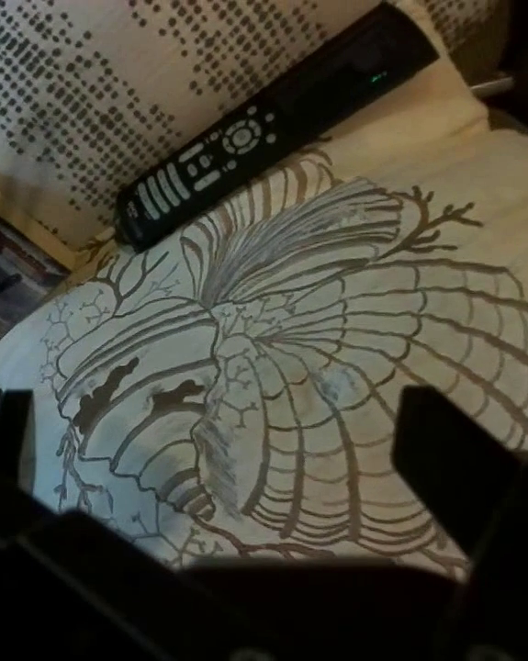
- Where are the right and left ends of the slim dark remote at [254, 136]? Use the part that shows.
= [418, 20] and [116, 234]
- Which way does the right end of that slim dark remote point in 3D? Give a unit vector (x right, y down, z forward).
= (0.84, -0.54, -0.04)
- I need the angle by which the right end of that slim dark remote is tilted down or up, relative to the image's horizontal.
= up by 35°
